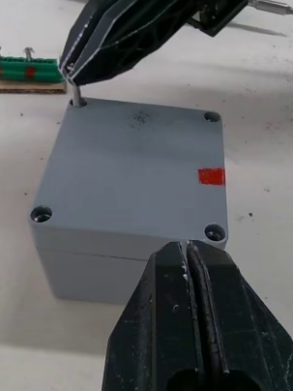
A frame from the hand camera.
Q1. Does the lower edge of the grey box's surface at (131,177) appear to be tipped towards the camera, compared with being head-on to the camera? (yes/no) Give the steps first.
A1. Normal (right, down, forward): (0.08, -0.67, -0.74)
Result: yes

